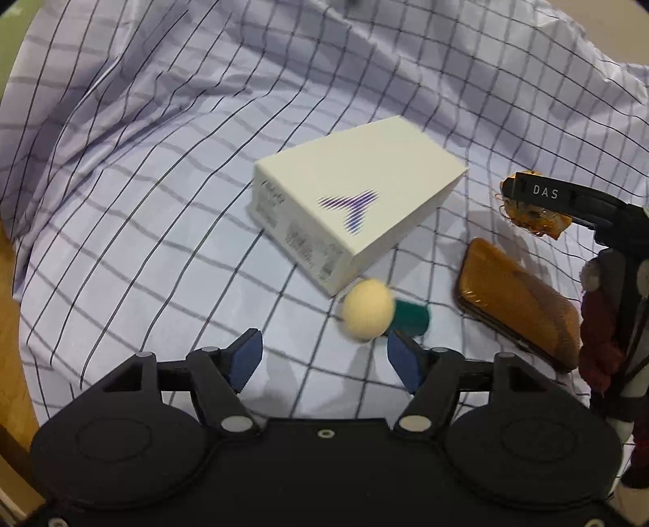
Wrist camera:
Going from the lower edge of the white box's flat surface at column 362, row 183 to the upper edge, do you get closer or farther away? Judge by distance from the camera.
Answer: Farther away
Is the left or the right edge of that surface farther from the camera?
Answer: Right
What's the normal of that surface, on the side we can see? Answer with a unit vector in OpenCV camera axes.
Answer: (0.24, -0.53, -0.81)
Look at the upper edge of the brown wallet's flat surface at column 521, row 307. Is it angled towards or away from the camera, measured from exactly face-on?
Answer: Away
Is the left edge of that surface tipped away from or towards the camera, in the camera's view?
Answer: Towards
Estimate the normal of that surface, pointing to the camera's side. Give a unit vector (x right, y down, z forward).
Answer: (0.14, -0.54, -0.83)
